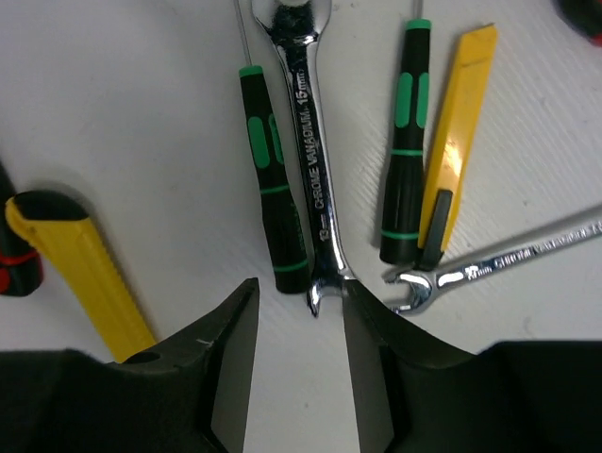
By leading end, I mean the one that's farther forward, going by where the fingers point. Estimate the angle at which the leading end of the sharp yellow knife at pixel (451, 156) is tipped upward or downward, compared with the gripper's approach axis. 59° up
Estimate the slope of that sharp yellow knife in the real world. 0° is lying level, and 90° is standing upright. 1°
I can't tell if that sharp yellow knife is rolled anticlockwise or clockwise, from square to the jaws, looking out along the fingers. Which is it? Clockwise
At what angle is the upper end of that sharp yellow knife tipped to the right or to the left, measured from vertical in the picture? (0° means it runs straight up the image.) 13° right
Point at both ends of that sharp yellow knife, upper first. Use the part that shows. (480, 24) and (425, 269)
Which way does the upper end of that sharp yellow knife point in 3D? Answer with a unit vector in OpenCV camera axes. x=0.12, y=-0.95, z=-0.28
